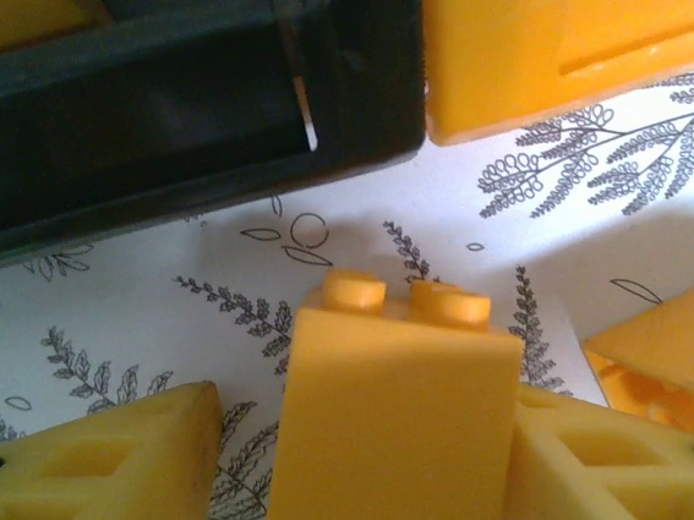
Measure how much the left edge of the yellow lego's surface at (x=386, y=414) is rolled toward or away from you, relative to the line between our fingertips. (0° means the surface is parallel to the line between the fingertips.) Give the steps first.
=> Normal (right, down, forward): (0.02, 0.07, -1.00)
Line between the fingertips: (1.00, -0.02, 0.01)
Result: 0 degrees
